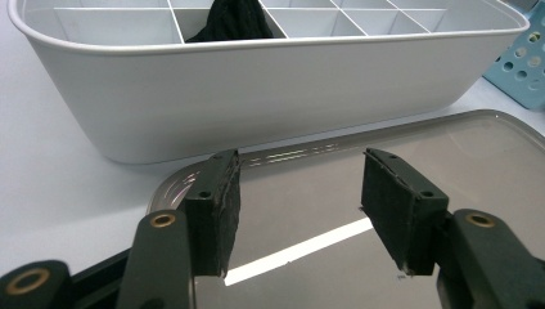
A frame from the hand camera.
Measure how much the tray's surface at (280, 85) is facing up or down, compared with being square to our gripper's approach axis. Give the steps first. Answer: Normal (right, down, forward): x=0.35, y=0.80, z=-0.48
Fingers: x=0.00, y=-0.30, z=0.95
Result: 41 degrees down
